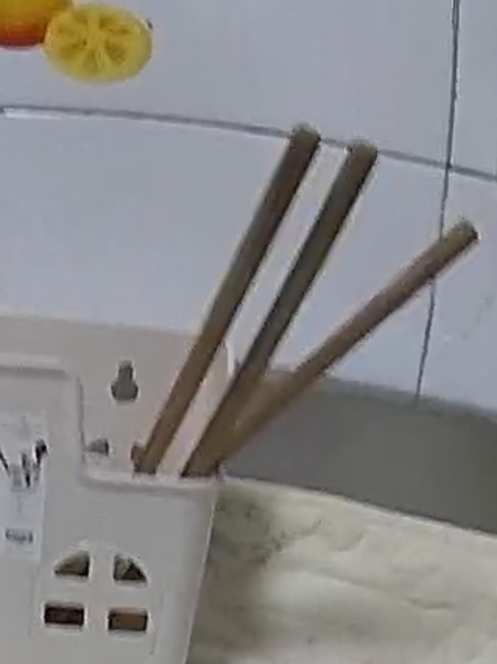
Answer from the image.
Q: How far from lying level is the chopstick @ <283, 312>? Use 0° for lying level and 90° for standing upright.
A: 61 deg.
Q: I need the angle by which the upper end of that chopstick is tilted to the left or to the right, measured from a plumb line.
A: 19 deg right.
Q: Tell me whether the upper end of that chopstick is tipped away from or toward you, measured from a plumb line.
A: Toward.
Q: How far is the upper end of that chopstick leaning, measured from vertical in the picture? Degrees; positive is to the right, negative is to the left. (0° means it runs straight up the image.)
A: 28
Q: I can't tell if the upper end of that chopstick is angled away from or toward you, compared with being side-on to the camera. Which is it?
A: Toward.
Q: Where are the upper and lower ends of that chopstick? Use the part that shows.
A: <369, 146> and <191, 478>
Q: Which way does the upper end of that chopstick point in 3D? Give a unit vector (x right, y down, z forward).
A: x=0.39, y=-0.73, z=-0.56
